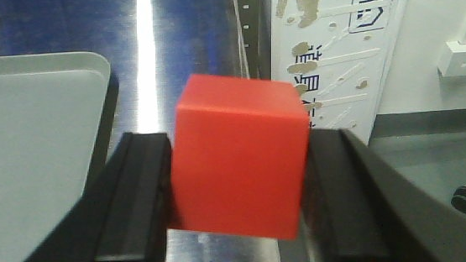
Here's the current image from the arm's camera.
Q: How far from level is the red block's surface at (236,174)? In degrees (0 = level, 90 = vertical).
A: 62 degrees
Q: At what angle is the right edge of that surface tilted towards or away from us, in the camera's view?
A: 0 degrees
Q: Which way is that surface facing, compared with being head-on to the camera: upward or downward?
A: downward
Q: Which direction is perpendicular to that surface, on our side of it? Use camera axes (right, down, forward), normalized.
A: [0.00, 0.39, -0.92]
